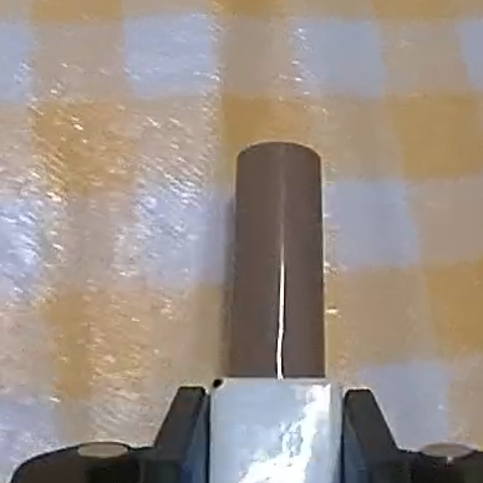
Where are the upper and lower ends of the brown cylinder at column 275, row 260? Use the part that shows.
column 279, row 142 and column 271, row 379
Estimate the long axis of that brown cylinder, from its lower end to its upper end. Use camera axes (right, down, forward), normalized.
(0.05, -0.89, 0.46)
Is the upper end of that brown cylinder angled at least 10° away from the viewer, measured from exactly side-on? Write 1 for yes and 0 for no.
1
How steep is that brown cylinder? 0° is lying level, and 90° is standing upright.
13°
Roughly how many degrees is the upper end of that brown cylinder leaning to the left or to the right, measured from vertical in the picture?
Right by 2°
